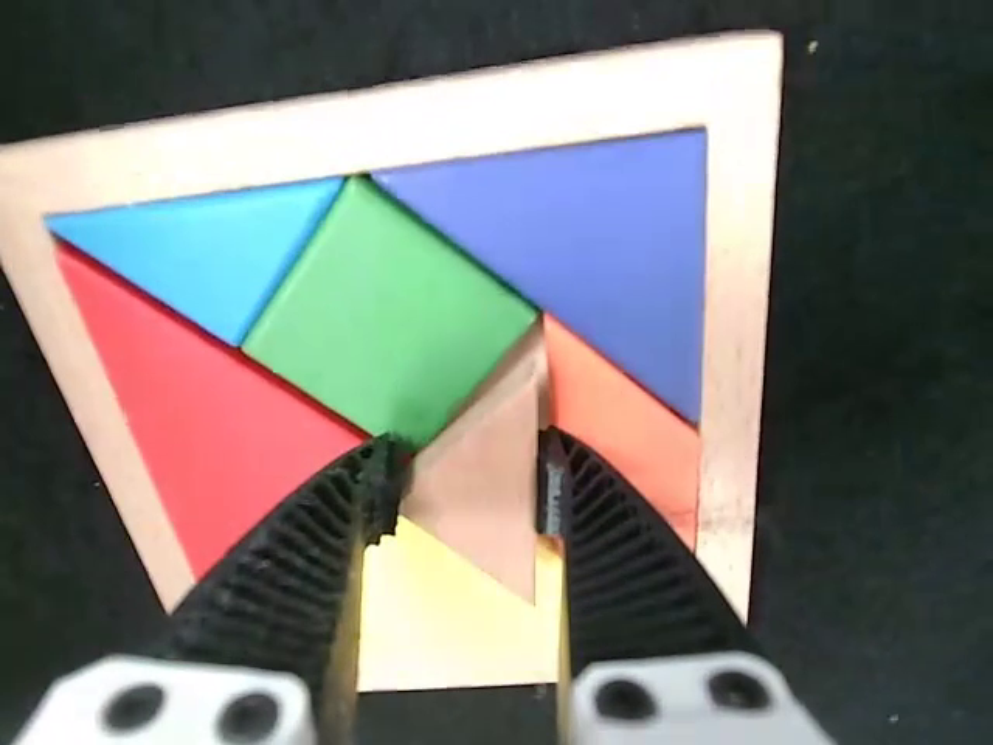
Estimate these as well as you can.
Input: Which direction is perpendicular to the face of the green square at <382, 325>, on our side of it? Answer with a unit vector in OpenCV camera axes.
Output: (-0.02, 0.47, -0.88)
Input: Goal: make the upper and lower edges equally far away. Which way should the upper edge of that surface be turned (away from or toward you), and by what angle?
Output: Turn it away from me by 25 degrees.
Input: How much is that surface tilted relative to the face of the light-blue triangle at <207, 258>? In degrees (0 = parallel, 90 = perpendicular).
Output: 1 degree.
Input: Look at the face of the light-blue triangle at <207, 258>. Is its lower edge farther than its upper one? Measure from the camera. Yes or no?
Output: Yes.
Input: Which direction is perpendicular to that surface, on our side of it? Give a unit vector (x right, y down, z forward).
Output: (0.00, 0.48, -0.88)
